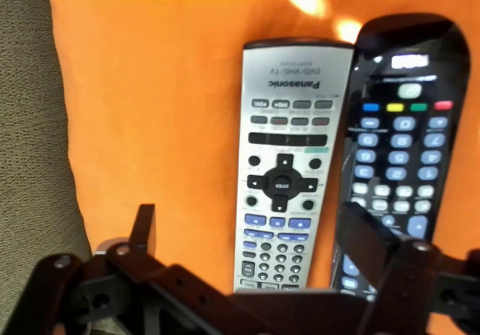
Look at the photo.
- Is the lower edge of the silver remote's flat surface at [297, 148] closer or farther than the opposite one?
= farther
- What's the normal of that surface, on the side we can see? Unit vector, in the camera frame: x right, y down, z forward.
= [-0.02, 0.49, -0.87]
